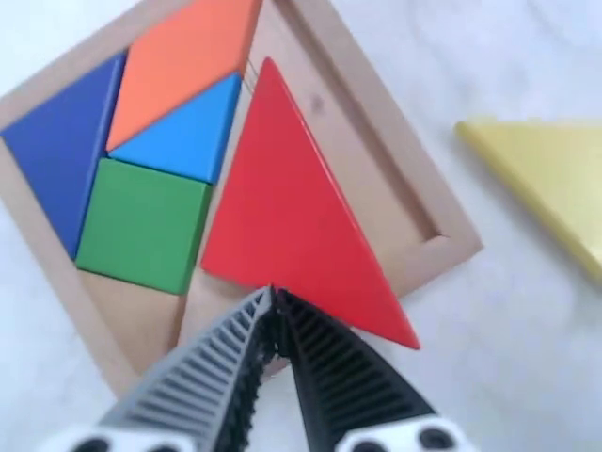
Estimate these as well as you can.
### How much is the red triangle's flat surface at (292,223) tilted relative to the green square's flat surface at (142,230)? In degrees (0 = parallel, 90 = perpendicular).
6°

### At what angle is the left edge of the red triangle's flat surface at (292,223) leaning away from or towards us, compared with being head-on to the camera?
away by 12°

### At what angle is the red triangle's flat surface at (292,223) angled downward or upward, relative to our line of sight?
up by 1°

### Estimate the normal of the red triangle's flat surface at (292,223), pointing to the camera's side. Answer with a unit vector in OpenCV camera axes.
[-0.18, -0.01, -0.98]

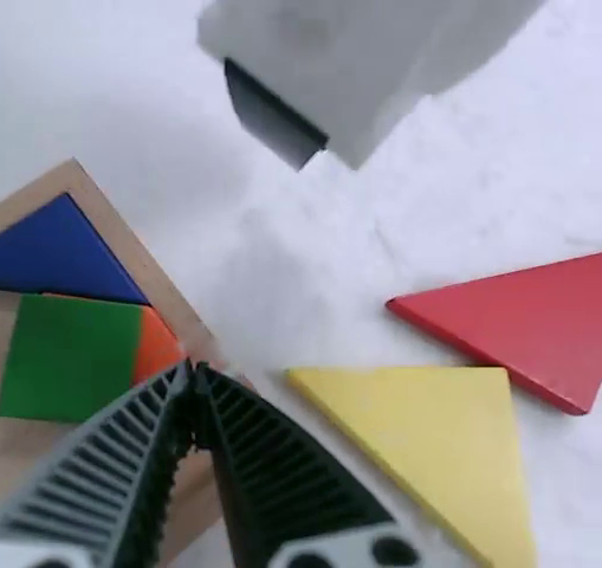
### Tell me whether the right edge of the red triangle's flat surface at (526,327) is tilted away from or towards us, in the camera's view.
away

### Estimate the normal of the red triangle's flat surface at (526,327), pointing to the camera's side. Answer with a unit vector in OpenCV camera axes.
[0.16, -0.31, -0.94]

